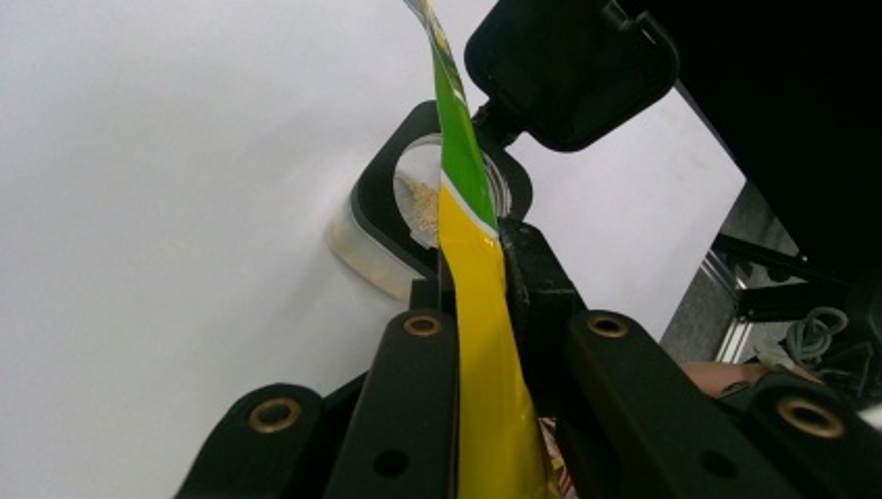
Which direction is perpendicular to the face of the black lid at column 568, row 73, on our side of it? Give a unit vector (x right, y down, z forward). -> x=-0.44, y=0.70, z=-0.56
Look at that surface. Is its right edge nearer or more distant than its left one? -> Nearer
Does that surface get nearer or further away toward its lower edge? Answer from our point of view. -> Further away
